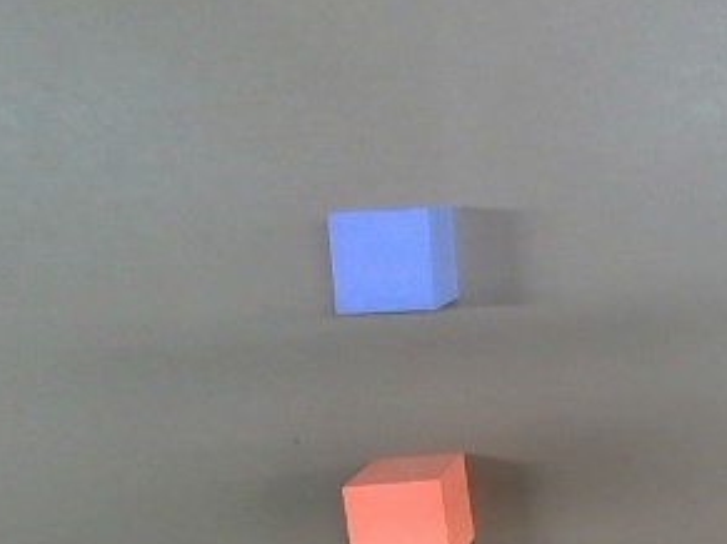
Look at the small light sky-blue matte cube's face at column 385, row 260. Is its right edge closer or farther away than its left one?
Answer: Closer
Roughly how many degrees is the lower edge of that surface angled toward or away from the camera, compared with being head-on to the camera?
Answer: 6 deg away
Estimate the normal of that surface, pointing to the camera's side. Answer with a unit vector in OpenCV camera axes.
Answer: x=-0.35, y=0.10, z=-0.93
